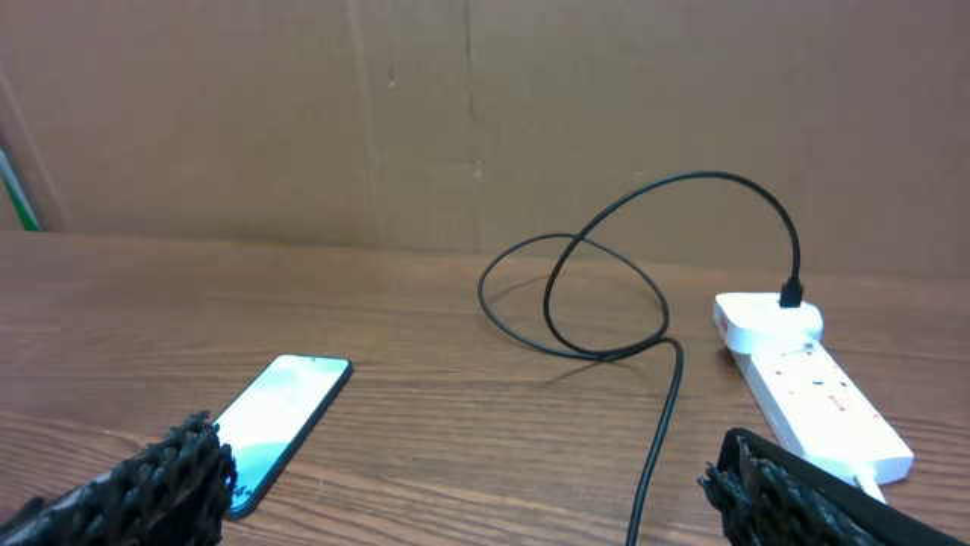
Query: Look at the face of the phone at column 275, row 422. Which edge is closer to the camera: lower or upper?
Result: Lower.
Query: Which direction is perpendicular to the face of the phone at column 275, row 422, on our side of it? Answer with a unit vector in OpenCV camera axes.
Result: [-0.05, -0.90, -0.43]
